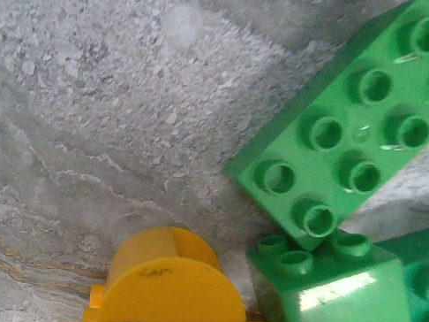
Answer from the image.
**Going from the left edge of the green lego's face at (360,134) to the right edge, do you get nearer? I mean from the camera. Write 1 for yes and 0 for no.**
0

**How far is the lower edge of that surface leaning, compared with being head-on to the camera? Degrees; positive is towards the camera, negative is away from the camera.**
-1

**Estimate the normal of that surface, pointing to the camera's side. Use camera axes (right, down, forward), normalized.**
(0.17, 0.06, -0.98)

